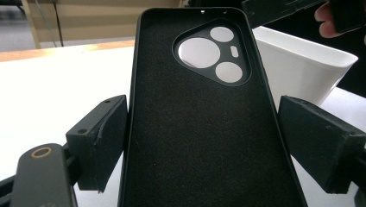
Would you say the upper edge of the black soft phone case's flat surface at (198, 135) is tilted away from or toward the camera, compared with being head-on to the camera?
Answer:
Away from the camera
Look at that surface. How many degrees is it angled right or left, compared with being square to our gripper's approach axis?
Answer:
Right by 1°
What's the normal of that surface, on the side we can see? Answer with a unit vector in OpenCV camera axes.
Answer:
[0.01, -0.45, -0.89]
